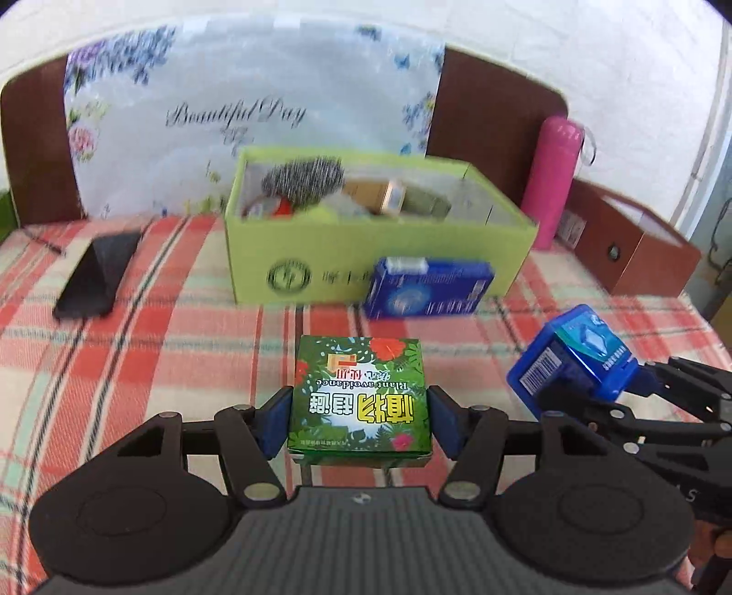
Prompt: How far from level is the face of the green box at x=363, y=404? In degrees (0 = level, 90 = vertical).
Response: 6 deg

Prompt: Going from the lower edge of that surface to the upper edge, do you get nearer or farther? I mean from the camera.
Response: Farther

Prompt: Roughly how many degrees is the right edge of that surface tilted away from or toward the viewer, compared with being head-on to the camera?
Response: Away by 4 deg

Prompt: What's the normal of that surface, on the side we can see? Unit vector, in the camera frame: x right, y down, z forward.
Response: [0.07, -0.70, -0.71]

